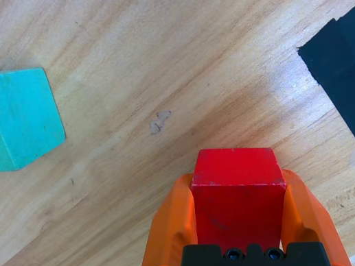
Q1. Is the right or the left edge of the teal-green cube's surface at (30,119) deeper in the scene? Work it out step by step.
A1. Normal (right, down, forward): [0.97, -0.07, -0.22]
Result: the right edge

